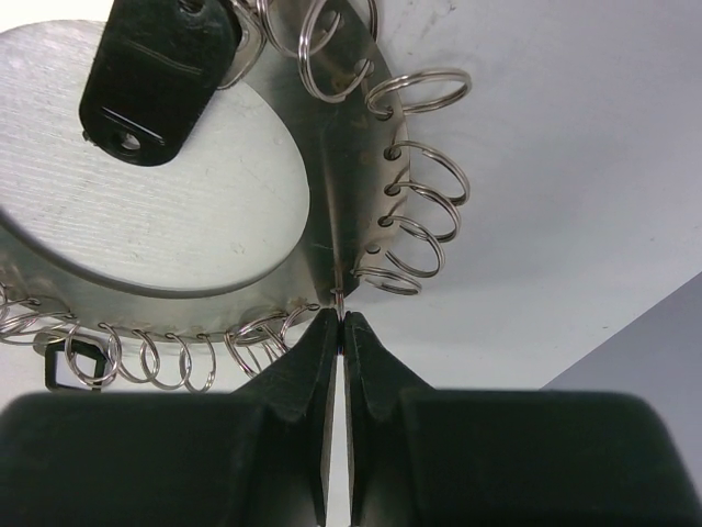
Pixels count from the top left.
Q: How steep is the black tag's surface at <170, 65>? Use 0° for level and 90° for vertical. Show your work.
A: Normal (right, down, forward): x=0.04, y=0.77, z=-0.64
Up: x=0.08, y=0.74, z=-0.66
Result: 3 degrees
